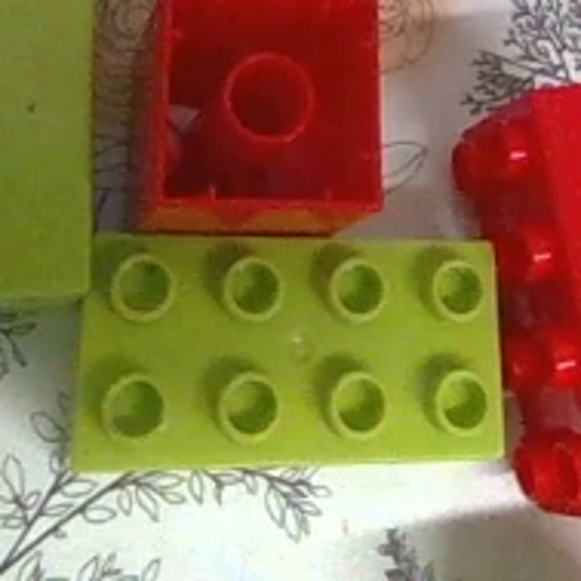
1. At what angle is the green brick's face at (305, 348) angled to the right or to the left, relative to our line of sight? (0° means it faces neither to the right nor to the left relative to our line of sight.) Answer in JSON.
{"direction": "right", "degrees": 14}
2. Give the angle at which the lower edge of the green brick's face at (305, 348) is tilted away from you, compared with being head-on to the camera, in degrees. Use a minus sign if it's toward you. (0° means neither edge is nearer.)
-3
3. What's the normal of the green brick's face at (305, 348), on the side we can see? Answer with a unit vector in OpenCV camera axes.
(0.23, -0.09, -0.97)
